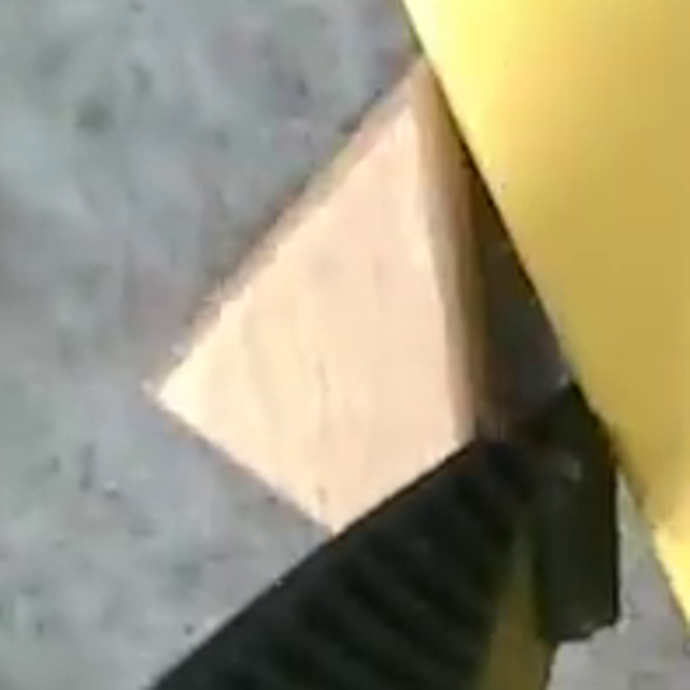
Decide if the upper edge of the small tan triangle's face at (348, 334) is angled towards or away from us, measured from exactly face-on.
towards
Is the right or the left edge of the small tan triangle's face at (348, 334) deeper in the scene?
left
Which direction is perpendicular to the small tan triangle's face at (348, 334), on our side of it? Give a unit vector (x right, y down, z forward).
(-0.29, 0.47, -0.84)
